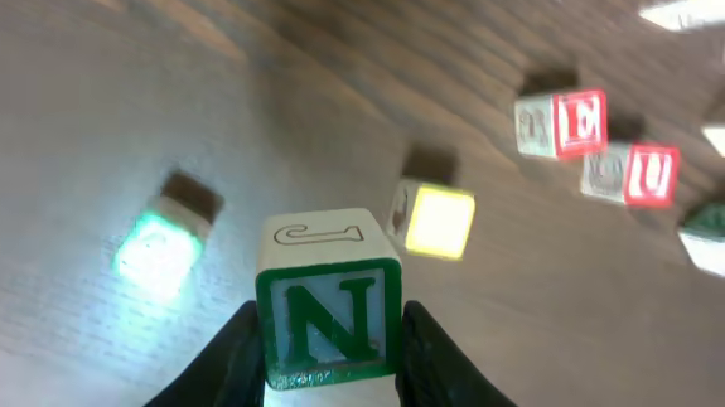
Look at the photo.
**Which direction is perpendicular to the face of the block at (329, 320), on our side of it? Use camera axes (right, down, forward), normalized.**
x=0.15, y=0.21, z=-0.97

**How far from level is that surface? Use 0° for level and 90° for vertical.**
6 degrees

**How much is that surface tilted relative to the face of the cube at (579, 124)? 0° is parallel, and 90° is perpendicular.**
5 degrees

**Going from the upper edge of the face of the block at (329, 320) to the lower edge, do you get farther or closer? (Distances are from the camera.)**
farther

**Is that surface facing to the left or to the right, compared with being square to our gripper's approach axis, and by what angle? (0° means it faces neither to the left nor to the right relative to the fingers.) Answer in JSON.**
{"direction": "right", "degrees": 4}

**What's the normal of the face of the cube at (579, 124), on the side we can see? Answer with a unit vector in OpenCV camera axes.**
x=0.24, y=0.22, z=-0.95

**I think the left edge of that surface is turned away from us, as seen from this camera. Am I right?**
no

